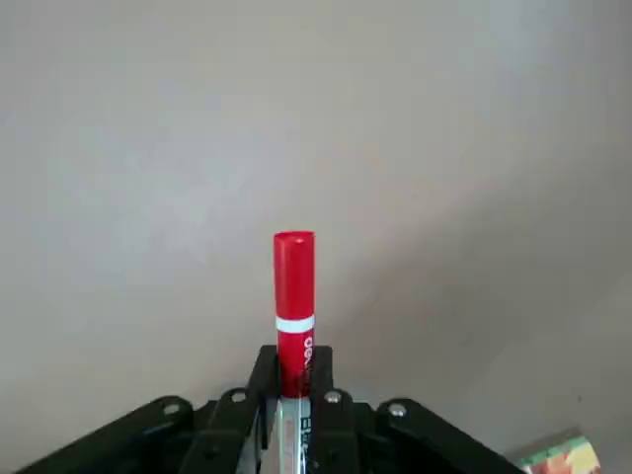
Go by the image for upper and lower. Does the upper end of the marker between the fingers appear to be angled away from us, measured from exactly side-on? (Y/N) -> N
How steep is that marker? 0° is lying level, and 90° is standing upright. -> 8°
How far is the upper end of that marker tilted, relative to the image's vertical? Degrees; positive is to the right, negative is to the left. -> 0
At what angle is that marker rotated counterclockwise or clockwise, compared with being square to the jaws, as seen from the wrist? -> 1° CW
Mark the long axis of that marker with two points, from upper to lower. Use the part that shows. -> column 294, row 231 and column 294, row 473
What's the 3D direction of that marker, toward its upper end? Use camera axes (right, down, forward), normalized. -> [0.01, -0.98, -0.20]
